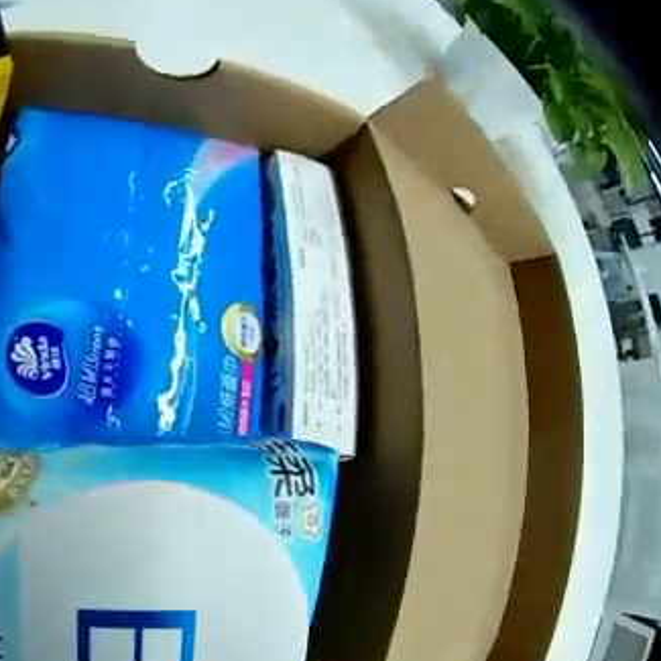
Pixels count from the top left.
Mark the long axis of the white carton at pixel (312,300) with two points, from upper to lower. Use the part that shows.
(292,151) and (310,453)
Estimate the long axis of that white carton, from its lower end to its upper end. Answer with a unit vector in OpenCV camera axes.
[0.00, -0.94, 0.34]
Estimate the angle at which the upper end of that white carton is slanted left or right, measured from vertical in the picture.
3 deg left
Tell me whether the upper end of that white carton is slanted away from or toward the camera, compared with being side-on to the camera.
away
